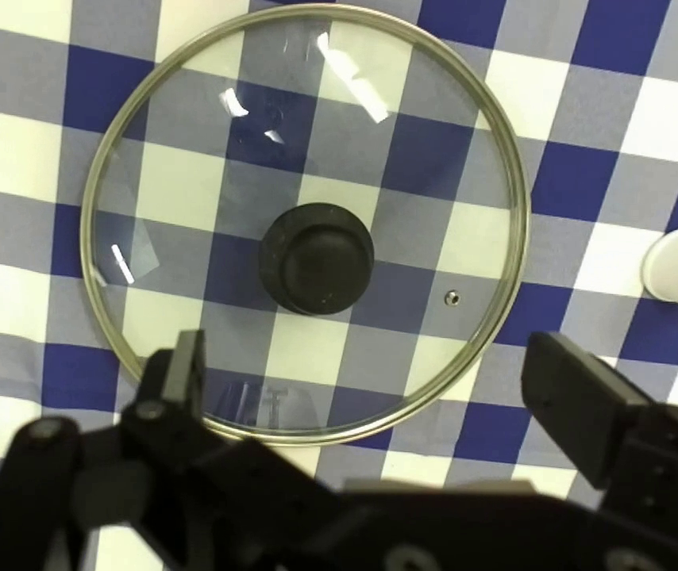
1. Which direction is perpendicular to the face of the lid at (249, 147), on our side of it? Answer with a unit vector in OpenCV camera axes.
(0.19, 0.29, -0.94)
